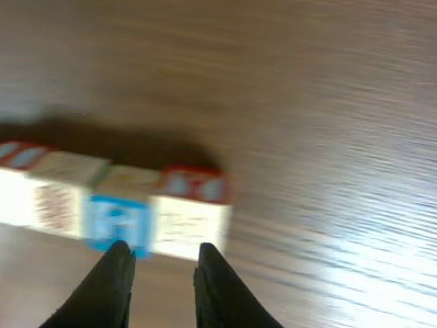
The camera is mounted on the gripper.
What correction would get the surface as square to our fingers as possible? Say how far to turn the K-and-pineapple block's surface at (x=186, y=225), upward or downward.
Turn it 4° down.
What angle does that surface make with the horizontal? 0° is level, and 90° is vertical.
1°.
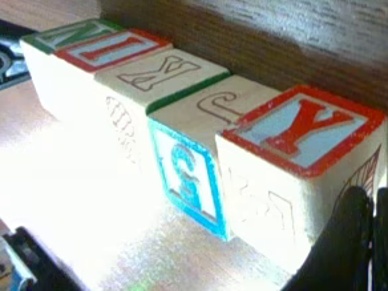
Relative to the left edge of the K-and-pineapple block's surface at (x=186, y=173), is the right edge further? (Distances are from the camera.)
No.
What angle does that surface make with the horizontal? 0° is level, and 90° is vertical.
2°.
